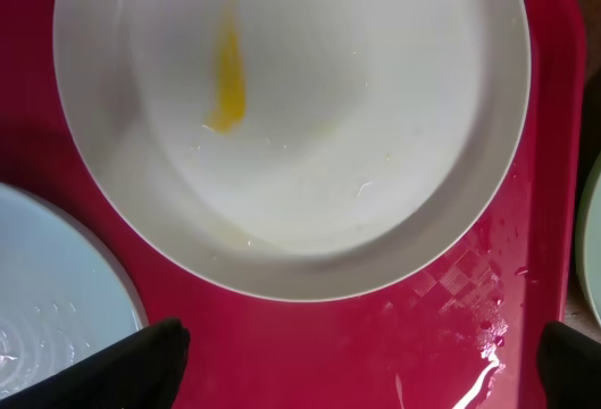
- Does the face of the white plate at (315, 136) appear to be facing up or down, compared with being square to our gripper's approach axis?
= Up
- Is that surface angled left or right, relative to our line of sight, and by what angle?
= Left by 2 degrees
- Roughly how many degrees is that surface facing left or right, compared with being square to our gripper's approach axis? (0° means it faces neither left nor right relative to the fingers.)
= Right by 5 degrees
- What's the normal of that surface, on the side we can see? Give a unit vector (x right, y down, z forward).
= x=-0.07, y=0.22, z=-0.97
